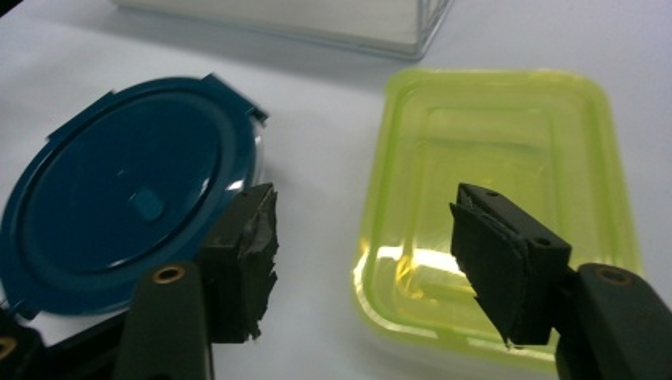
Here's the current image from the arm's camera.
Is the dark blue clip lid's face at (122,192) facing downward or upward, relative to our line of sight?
up
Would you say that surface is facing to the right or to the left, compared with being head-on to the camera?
left
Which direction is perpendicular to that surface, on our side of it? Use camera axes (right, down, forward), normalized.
[-0.20, -0.43, -0.88]
